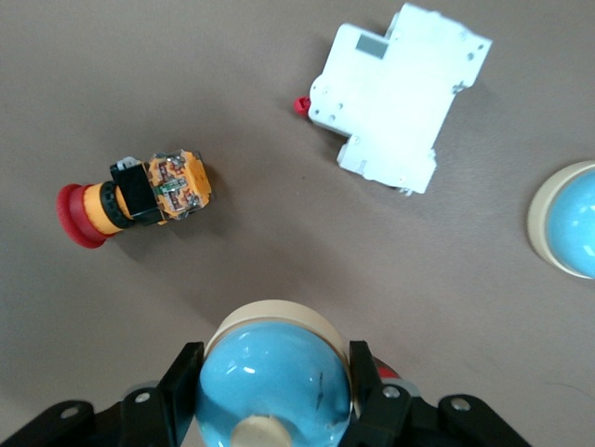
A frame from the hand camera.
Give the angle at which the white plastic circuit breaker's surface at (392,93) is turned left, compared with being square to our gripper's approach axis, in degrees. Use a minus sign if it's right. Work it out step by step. Normal (right, down, forward): x=-0.09, y=0.19, z=-0.98
Fingers: x=0.00, y=-0.11, z=0.99
Result: 6
